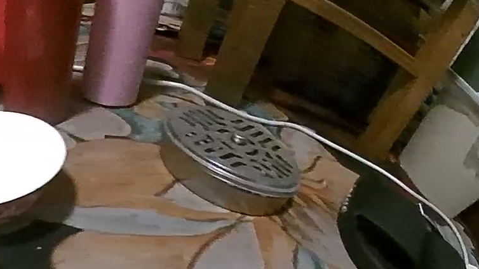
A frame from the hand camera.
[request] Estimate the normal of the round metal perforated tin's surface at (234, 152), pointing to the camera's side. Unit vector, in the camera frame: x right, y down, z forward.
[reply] (0.40, -0.82, -0.40)
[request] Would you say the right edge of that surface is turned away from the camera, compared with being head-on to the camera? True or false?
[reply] true
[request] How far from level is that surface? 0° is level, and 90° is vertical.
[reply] 2°
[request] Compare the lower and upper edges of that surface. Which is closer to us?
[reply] the lower edge
